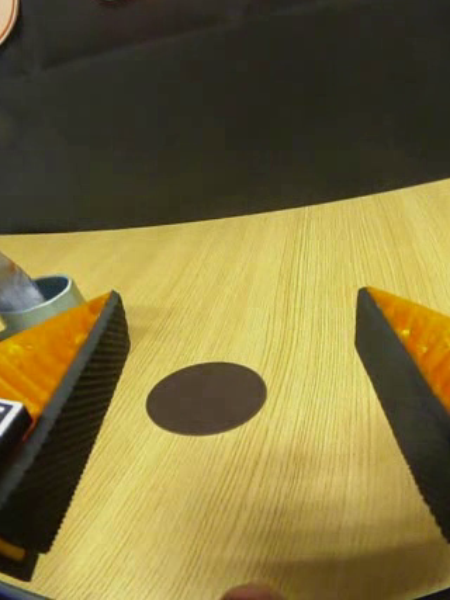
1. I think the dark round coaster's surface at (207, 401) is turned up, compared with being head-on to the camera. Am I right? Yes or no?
Yes
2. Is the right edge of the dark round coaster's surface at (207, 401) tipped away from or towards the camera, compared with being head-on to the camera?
Towards
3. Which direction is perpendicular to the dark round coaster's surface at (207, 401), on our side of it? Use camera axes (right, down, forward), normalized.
(-0.27, -0.80, -0.54)
